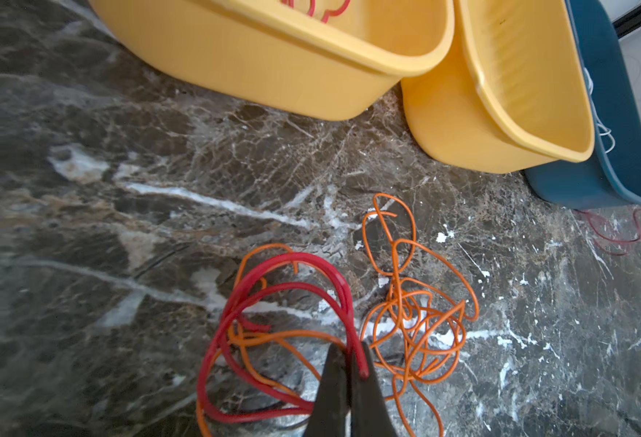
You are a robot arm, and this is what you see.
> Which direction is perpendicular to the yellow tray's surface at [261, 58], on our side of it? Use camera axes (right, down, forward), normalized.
[-0.04, 1.00, -0.05]
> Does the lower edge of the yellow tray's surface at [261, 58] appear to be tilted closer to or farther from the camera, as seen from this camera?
farther
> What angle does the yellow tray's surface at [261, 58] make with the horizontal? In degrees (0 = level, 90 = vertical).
81°
